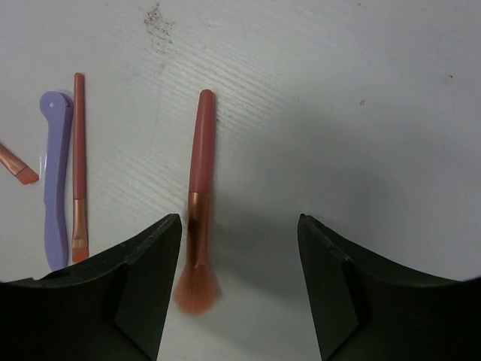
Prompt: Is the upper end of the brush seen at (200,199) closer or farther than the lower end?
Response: closer

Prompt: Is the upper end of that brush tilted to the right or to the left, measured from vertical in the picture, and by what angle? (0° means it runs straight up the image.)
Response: 4° right

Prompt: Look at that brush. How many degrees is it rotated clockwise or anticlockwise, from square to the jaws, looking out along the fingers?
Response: 7° clockwise

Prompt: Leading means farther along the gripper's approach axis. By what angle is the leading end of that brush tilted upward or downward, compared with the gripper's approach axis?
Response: 51° up

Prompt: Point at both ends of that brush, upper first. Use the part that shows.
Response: (207,89) and (193,315)

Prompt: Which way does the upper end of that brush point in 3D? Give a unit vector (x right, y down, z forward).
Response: x=0.09, y=-0.98, z=-0.18

